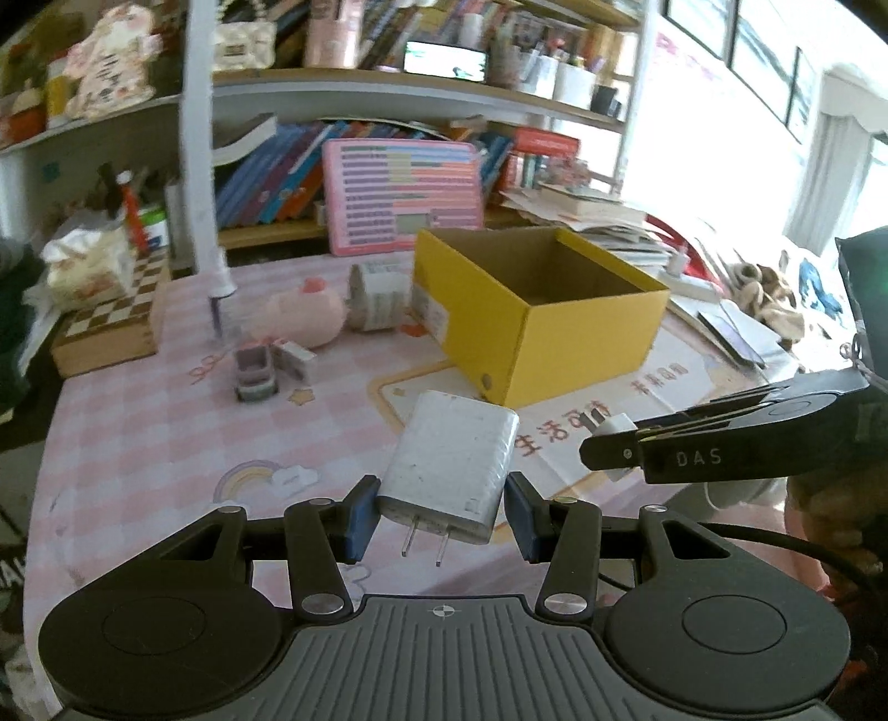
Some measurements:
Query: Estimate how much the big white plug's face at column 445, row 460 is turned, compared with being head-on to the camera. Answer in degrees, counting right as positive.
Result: -1
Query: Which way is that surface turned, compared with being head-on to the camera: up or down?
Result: Up.
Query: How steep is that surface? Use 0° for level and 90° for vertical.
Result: 13°.
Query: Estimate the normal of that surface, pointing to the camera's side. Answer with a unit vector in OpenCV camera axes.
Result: [-0.02, -0.71, -0.70]
